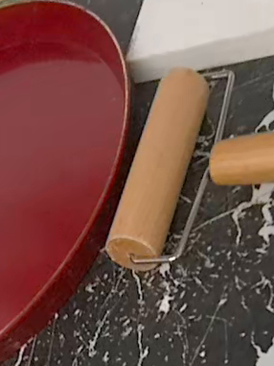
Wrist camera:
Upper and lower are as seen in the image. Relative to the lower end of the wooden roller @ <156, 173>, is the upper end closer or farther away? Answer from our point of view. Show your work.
Ends: upper <188, 68>; lower <128, 268>
Axis, lower to upper (right, down, forward): [0.27, -0.79, 0.55]
Result: farther away
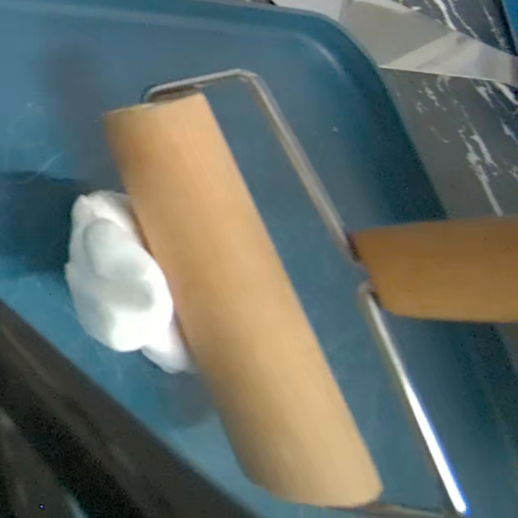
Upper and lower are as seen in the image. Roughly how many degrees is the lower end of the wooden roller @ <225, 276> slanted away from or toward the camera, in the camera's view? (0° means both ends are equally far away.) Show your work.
Ends: lower <329, 506>; upper <148, 103>
Axis, upper to lower (right, down, forward): [0.26, 0.95, 0.17]
Result: away by 11 deg
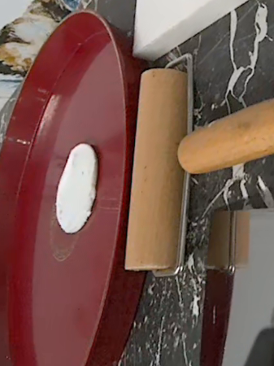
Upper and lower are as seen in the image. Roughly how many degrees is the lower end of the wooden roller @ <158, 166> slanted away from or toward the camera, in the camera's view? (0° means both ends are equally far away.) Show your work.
Ends: lower <152, 272>; upper <163, 68>
Axis, upper to lower (right, down, forward): [-0.03, 0.99, -0.16]
Result: toward by 11 deg
